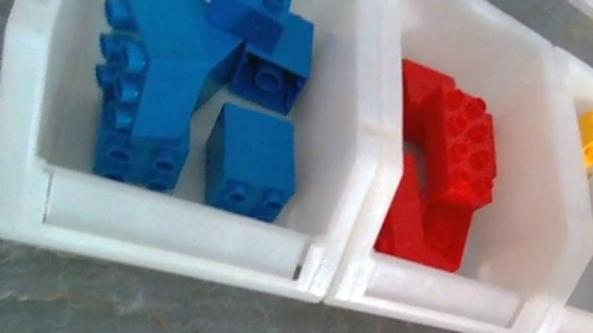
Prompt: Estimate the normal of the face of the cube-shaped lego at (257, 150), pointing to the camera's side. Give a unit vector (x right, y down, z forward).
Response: [0.35, -0.53, -0.77]

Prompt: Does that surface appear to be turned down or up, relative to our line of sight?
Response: Up

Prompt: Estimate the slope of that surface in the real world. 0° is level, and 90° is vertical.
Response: 2 deg

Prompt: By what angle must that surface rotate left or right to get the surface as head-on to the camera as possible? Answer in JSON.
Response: {"turn": "left", "degrees": 21}

